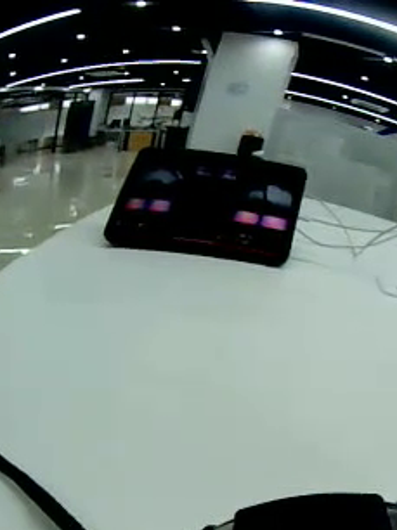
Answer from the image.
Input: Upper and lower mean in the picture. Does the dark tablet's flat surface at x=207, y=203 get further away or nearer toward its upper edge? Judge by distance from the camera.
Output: further away
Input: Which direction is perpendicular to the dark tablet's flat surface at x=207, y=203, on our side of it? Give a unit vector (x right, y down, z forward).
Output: [-0.08, -0.35, -0.93]
